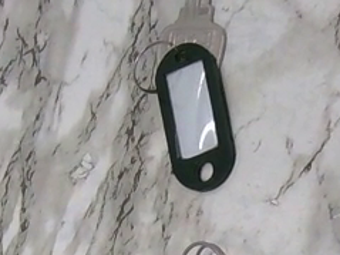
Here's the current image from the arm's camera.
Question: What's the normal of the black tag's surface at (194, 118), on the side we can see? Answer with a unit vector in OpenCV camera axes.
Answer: x=-0.57, y=-0.35, z=-0.74

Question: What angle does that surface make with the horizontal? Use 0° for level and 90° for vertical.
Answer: 3°

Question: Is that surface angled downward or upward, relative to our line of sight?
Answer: up

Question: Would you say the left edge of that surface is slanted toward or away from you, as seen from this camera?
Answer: away

